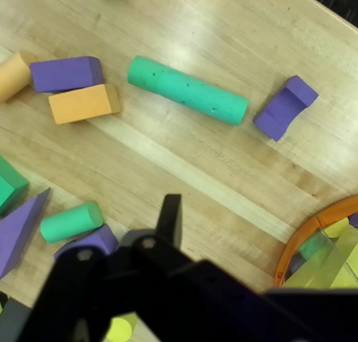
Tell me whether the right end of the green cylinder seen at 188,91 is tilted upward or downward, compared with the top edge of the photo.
down
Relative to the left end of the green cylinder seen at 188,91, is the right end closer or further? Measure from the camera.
closer
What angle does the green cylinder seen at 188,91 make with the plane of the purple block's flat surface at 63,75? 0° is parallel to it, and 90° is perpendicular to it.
4°
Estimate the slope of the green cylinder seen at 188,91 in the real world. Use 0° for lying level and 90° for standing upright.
3°
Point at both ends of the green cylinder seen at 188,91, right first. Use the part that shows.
243,114 and 130,66
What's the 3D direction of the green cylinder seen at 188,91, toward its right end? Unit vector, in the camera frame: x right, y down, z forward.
[0.91, 0.39, -0.11]
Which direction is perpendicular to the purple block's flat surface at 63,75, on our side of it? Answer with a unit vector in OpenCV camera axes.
[-0.13, 0.17, -0.98]
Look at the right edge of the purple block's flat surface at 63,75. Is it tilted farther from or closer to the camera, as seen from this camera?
closer
